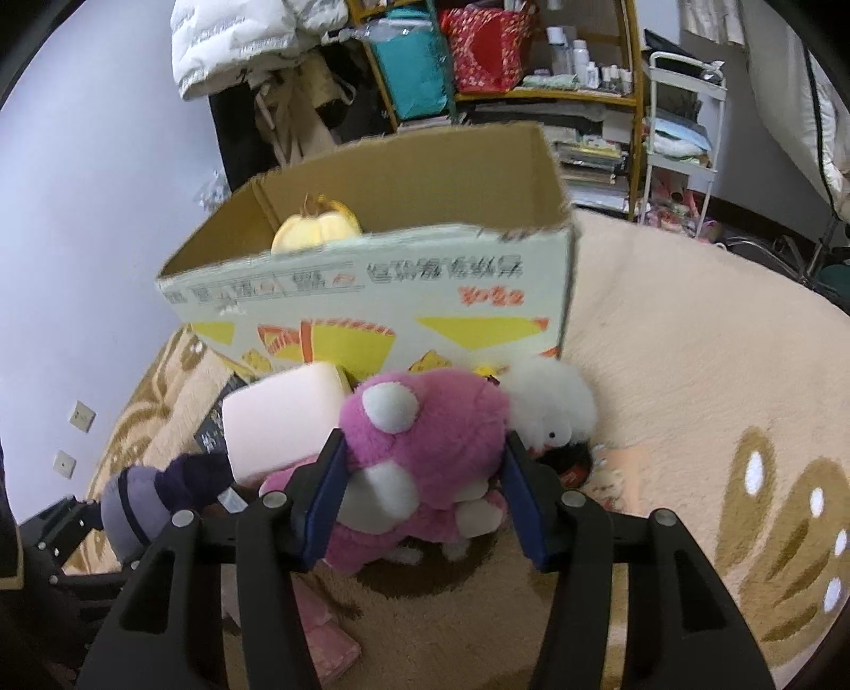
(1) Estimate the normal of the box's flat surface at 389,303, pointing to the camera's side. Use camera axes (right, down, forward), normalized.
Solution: (-0.18, 0.81, -0.56)
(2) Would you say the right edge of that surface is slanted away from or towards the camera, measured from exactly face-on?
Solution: Towards the camera
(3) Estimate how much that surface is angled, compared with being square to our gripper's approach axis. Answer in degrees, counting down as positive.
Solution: 42
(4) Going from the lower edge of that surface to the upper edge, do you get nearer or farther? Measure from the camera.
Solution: Nearer
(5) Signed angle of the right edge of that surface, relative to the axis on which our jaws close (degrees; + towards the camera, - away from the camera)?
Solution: 10
